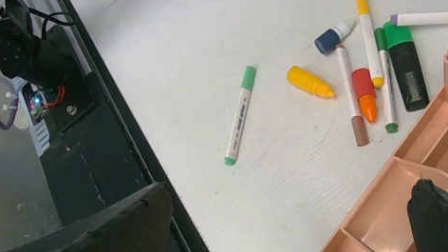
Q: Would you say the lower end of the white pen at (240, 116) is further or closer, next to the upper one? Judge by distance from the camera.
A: Closer.
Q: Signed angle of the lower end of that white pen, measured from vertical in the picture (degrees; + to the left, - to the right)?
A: 12
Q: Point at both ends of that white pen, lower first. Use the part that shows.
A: (230, 165) and (251, 66)
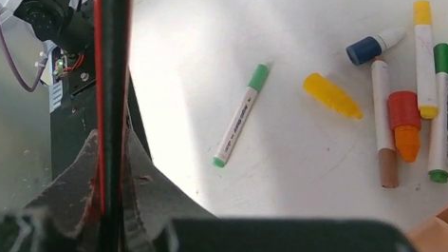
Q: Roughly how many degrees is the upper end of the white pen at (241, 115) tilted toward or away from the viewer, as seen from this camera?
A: Away from the viewer by 18 degrees.
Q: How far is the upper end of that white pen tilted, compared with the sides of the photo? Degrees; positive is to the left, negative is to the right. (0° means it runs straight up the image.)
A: -25
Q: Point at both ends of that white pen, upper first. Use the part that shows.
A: (265, 64) and (217, 166)
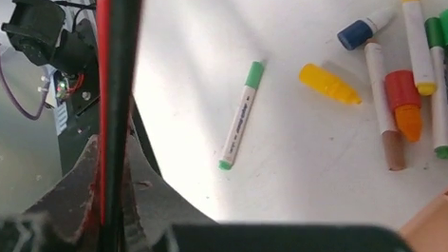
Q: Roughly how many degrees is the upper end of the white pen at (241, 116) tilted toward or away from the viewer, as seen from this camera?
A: Away from the viewer by 17 degrees.
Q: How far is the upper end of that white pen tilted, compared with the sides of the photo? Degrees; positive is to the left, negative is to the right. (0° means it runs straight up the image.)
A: -18
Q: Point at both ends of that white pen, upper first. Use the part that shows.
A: (259, 62) and (224, 169)
